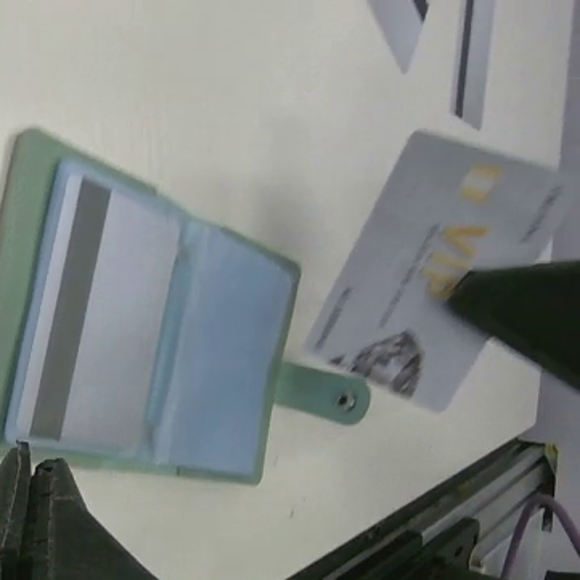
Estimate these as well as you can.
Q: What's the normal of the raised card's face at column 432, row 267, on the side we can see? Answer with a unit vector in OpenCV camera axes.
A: (-0.20, 0.00, -0.98)
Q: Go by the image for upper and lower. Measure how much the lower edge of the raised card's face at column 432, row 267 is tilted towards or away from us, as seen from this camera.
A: towards us by 2°
